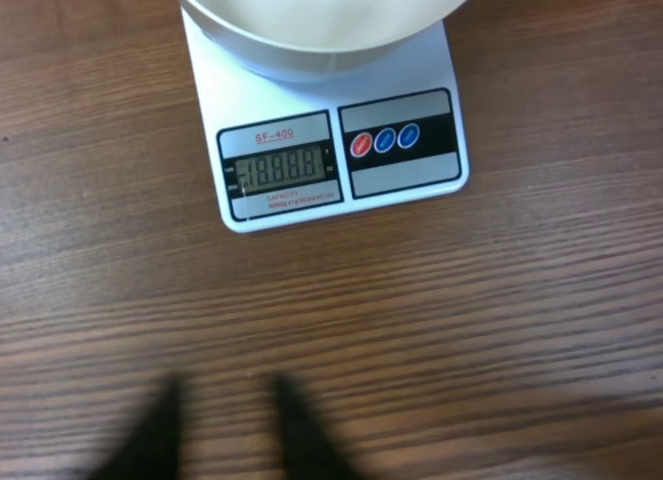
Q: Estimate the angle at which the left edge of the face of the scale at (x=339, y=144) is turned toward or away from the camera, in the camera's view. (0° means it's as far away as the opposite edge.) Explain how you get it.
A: Normal (right, down, forward): [0.20, 0.04, -0.98]
Result: 13° toward
